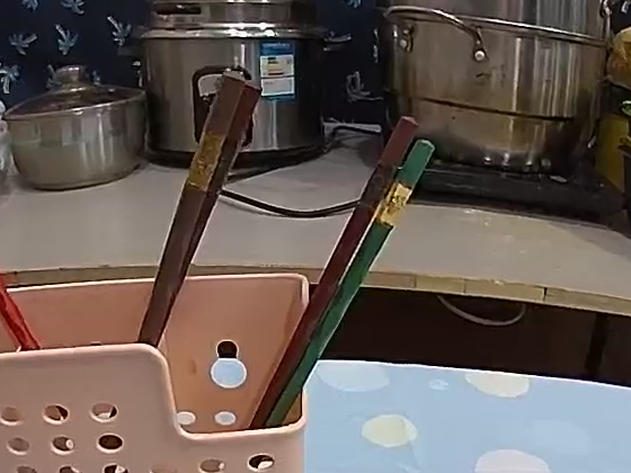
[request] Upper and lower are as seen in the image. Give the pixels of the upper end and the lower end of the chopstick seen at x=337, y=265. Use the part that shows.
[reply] x=411, y=118 and x=262, y=414
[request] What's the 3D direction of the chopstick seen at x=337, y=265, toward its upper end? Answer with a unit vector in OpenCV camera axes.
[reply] [0.43, -0.89, -0.11]
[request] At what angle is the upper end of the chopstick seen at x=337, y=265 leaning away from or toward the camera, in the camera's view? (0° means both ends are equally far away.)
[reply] toward by 8°
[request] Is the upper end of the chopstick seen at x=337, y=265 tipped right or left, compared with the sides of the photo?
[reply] right
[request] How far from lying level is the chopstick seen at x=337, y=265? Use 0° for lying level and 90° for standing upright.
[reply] 62°
